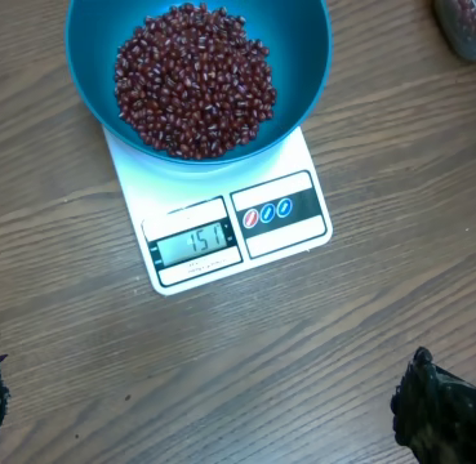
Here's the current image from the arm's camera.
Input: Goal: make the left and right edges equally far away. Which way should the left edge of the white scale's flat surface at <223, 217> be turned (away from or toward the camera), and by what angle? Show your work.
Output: Normal (right, down, forward): x=0.15, y=-0.02, z=-0.99
Result: turn it away from the camera by 6°
